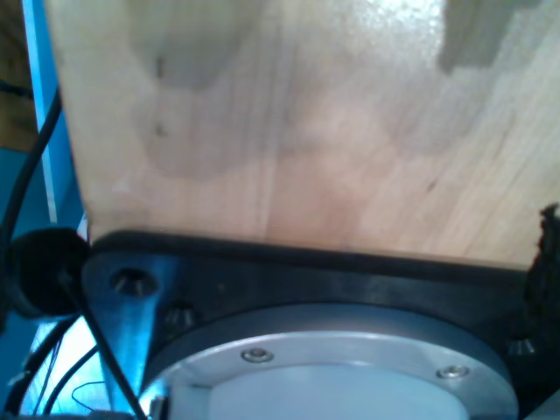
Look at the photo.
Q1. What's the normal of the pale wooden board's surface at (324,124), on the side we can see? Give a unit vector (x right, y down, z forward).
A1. [-0.02, 0.71, -0.70]

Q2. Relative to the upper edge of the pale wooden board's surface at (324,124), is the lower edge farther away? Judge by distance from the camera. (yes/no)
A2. yes

